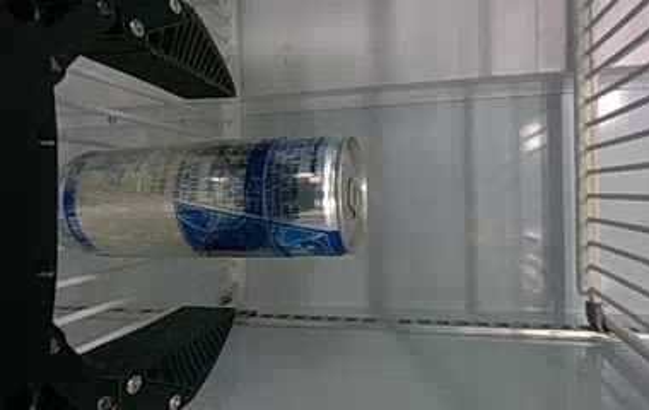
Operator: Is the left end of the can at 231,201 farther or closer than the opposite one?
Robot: Farther
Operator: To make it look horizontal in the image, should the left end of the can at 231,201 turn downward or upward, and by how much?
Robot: Turn it upward by 2 deg
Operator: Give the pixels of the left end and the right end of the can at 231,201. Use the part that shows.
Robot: 58,206 and 366,197
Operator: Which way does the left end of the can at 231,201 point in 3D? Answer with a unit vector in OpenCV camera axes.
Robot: x=-0.96, y=0.02, z=0.28
